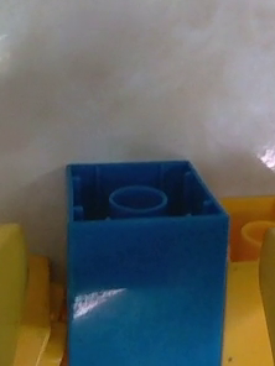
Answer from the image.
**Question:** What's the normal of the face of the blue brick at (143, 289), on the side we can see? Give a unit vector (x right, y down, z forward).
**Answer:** (0.13, 0.37, -0.92)

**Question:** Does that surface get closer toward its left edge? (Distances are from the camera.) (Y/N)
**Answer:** Y

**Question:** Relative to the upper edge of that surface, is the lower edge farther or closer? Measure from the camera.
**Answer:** Farther.

